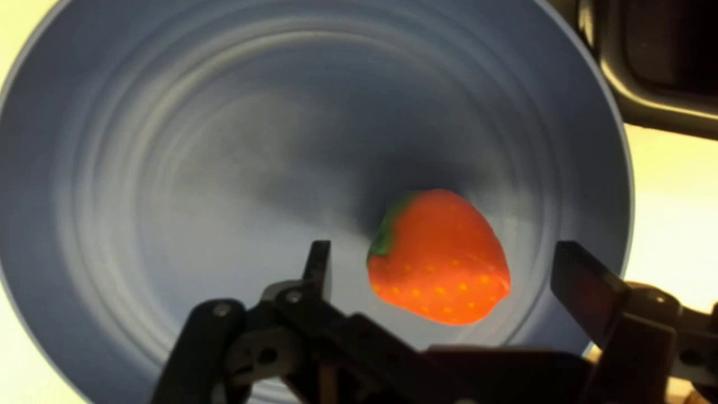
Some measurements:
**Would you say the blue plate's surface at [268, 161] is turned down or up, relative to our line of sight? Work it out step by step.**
Normal (right, down, forward): x=0.04, y=0.38, z=-0.93
Result: Down.

